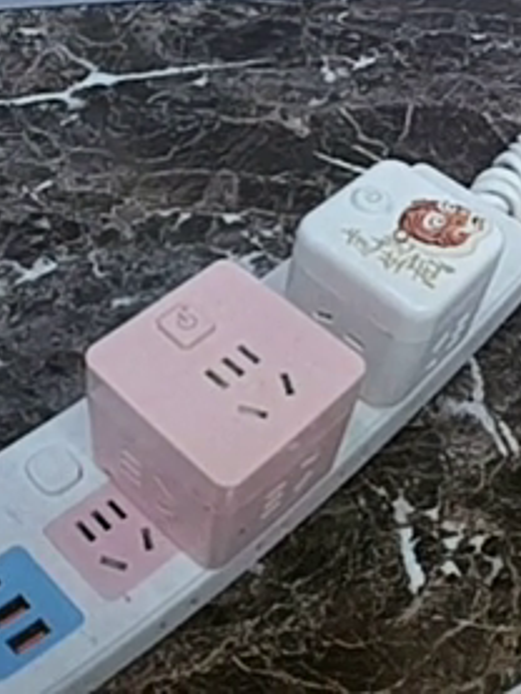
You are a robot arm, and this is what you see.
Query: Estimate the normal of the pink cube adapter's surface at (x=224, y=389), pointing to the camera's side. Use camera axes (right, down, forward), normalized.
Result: x=0.10, y=-0.58, z=-0.81
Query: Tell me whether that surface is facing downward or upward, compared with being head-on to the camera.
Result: Up
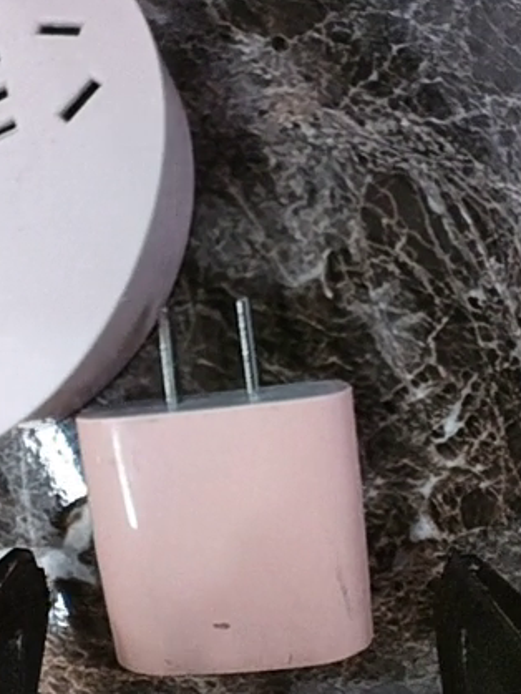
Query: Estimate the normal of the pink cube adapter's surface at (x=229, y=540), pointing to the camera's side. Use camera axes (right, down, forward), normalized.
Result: x=0.01, y=0.02, z=-1.00
